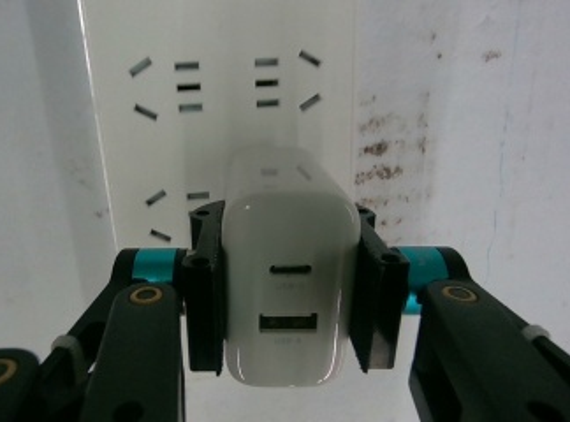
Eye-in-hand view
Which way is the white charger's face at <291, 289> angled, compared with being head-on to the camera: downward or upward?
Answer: downward
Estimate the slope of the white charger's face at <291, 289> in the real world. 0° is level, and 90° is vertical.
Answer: 5 degrees
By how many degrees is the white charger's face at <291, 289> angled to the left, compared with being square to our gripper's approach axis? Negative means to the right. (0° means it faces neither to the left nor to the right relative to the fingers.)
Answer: -1
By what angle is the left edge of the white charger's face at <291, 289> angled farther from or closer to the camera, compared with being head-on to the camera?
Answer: closer to the camera by 10 degrees
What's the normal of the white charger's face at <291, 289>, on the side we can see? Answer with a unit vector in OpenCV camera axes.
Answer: (0.14, 0.28, -0.95)
